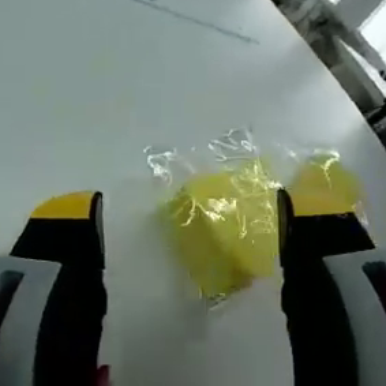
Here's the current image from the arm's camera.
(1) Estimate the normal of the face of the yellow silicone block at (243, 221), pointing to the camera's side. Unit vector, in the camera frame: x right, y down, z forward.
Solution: x=0.58, y=-0.41, z=-0.70
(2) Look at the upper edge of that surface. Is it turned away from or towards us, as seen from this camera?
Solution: Away
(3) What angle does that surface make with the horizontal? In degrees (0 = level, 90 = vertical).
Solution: 1 degree
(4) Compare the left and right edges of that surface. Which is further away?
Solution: Right
